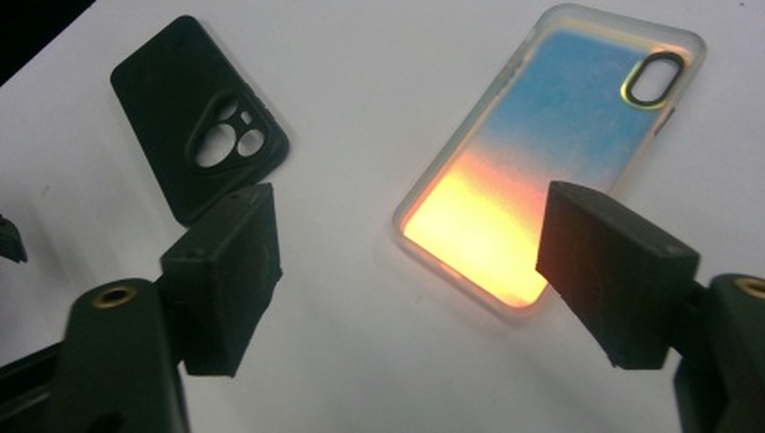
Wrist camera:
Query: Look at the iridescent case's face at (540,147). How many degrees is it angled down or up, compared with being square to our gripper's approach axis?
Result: 41 degrees up
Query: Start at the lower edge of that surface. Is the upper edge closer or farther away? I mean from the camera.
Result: Farther away
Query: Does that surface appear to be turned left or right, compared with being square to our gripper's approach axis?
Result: Left
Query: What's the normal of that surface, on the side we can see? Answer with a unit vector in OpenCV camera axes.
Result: [-0.28, -0.37, -0.88]
